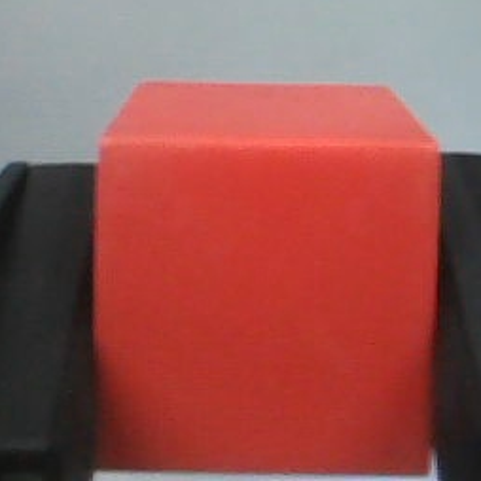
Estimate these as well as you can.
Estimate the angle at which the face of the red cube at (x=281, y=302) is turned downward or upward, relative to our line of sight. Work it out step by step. Normal (right, down, forward): (0.06, 0.32, -0.95)
Result: Down by 22 degrees.
